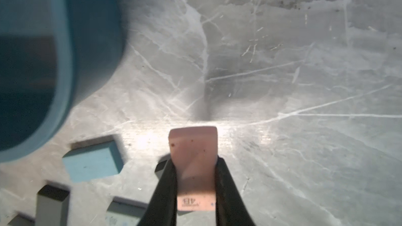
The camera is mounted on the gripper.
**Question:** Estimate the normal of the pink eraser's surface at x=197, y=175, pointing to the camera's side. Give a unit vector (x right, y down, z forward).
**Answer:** x=0.03, y=0.40, z=-0.92

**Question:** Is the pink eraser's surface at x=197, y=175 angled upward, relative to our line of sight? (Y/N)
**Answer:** N

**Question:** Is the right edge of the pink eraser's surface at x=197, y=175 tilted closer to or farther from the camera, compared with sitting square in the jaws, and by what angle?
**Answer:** Farther by 1°

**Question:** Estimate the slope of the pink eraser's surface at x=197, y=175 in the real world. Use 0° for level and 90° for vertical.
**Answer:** 5°

